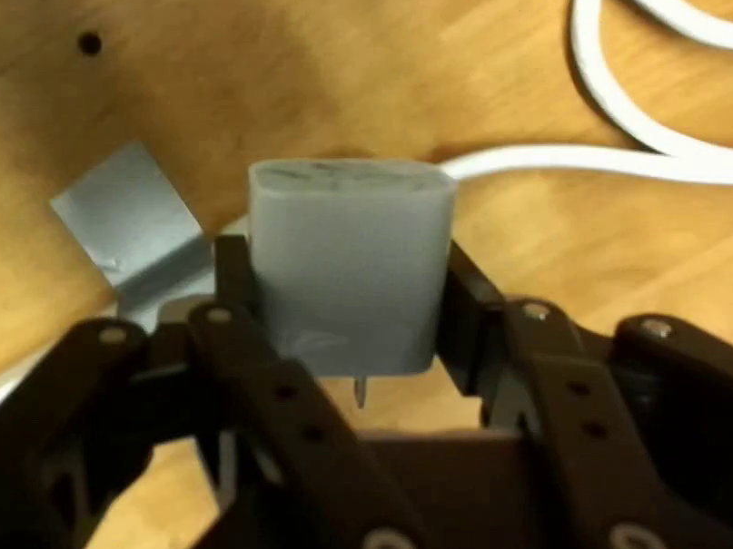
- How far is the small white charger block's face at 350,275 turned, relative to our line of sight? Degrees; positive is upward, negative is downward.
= -19
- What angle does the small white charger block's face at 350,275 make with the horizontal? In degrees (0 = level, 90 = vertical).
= 5 degrees
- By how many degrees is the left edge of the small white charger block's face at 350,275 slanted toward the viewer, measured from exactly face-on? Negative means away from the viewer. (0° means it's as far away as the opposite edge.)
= 9
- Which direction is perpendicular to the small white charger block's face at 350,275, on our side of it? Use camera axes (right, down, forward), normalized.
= [0.17, 0.32, -0.93]
